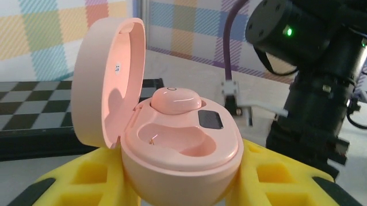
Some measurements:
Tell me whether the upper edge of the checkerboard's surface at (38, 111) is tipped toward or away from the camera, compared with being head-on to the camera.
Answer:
Away from the camera
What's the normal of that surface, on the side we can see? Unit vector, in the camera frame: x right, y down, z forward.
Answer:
x=0.07, y=-0.84, z=-0.53
